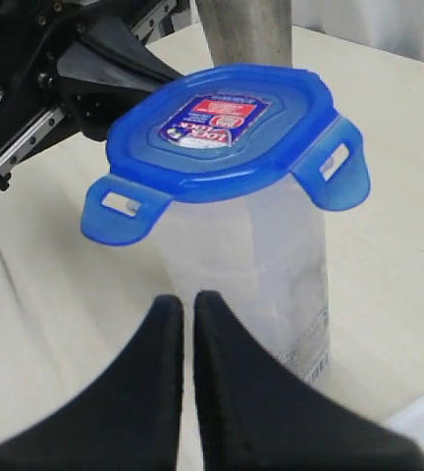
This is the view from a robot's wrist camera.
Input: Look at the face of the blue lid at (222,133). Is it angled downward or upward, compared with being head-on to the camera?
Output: upward
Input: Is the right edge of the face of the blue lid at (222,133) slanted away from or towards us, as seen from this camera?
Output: towards us
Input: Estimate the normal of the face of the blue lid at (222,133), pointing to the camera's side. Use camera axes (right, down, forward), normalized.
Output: x=-0.19, y=-0.74, z=-0.65
